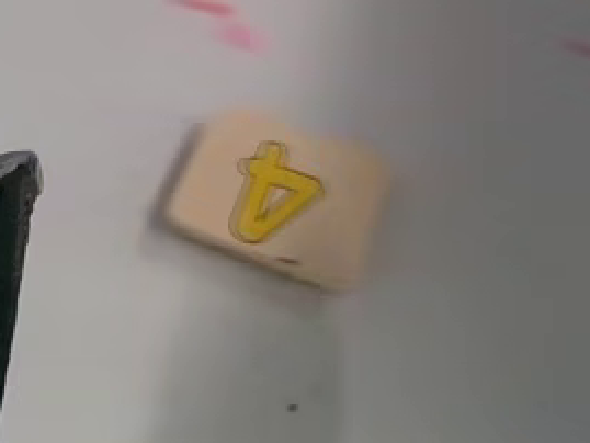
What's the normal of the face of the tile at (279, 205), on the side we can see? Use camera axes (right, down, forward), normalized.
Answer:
x=0.10, y=-0.47, z=-0.88
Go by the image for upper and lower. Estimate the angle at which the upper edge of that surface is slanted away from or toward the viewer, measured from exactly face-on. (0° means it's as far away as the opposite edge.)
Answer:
away by 29°
